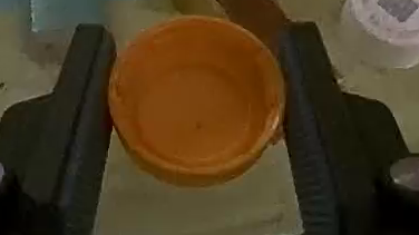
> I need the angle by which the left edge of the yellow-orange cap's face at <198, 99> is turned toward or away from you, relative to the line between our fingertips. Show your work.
Normal (right, down, forward): x=0.06, y=-0.20, z=-0.98
Line between the fingertips: x=1.00, y=0.00, z=0.03
Result: toward me by 2 degrees
